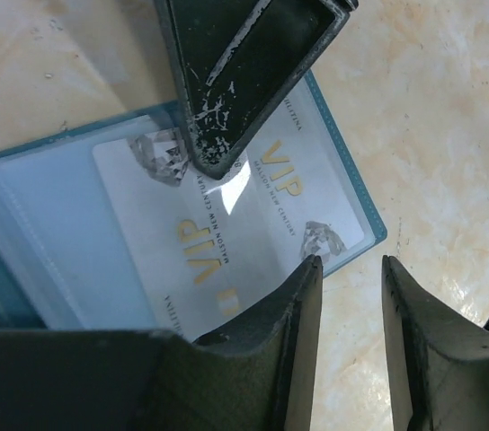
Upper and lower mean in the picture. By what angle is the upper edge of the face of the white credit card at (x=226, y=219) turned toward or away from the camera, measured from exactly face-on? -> away from the camera by 3°
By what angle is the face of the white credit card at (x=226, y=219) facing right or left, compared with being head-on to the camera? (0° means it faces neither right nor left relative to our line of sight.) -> right by 17°
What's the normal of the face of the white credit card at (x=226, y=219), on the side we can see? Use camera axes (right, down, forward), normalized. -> x=0.33, y=-0.06, z=-0.94
